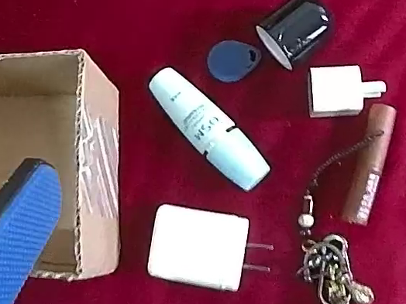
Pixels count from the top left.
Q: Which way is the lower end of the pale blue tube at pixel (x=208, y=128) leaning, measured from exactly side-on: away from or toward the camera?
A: toward
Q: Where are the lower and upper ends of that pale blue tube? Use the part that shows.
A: (x=260, y=182) and (x=157, y=72)
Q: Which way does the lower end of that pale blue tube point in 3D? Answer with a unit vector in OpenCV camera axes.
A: [0.66, 0.73, -0.17]
